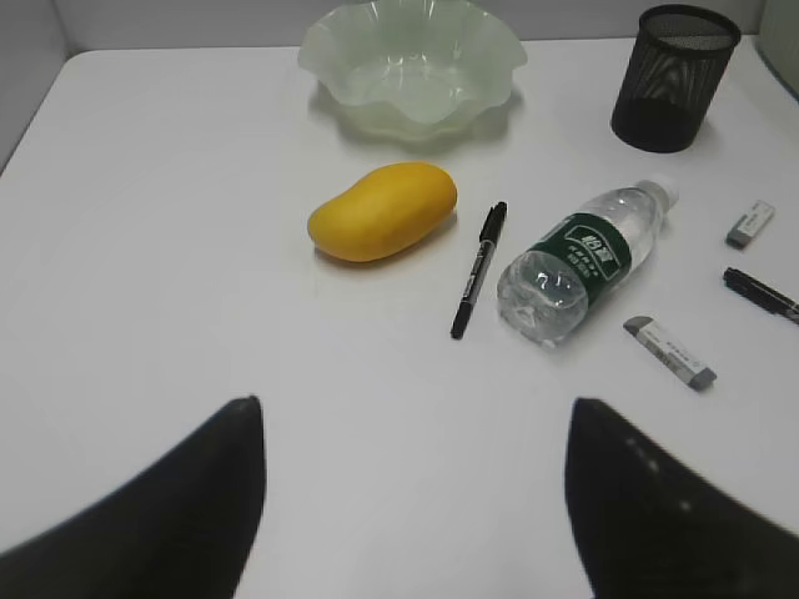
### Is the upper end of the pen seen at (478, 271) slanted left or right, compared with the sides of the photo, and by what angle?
19 degrees right

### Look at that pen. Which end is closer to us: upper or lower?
lower

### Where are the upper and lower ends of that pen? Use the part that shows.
(501, 202) and (455, 338)

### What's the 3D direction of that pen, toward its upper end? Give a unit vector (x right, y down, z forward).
(0.32, -0.74, 0.59)

